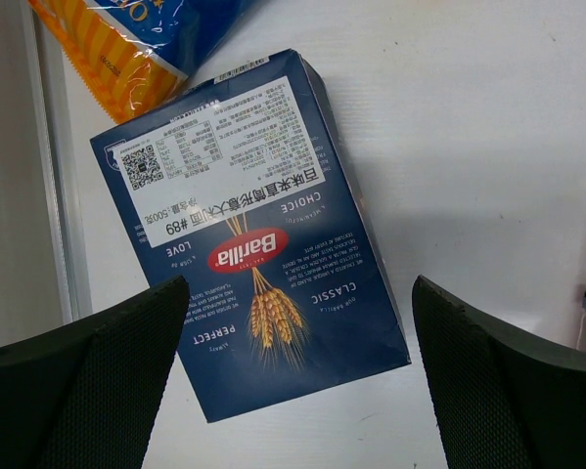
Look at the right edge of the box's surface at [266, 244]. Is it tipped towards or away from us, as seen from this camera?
towards
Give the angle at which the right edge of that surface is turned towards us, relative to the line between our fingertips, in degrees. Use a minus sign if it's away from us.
4
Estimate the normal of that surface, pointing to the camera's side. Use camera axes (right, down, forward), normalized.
(-0.13, 0.10, -0.99)
